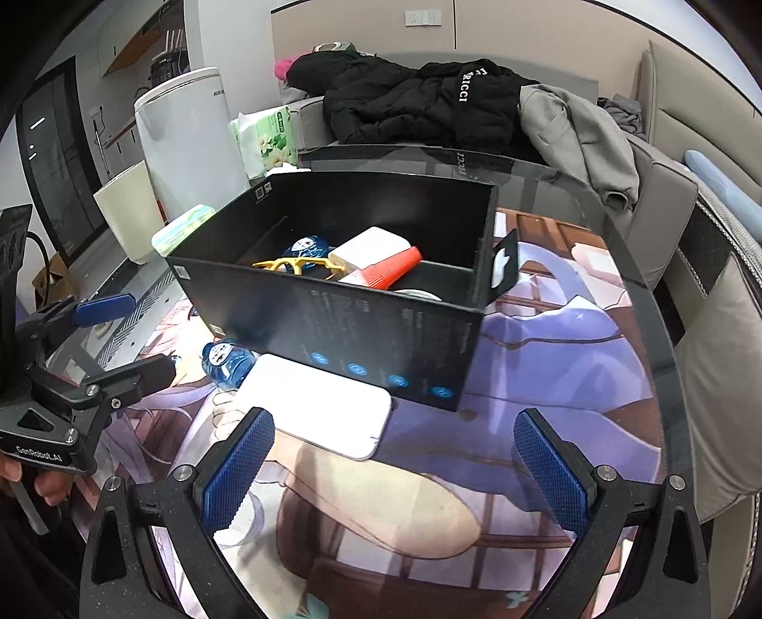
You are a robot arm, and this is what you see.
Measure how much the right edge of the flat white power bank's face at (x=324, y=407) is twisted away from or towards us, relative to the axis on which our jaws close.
3° towards
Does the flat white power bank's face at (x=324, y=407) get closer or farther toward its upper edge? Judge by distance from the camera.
farther
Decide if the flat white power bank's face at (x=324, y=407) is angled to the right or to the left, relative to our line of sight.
left
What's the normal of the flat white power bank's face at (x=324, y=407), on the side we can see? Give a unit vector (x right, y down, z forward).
[-0.09, -0.67, -0.74]
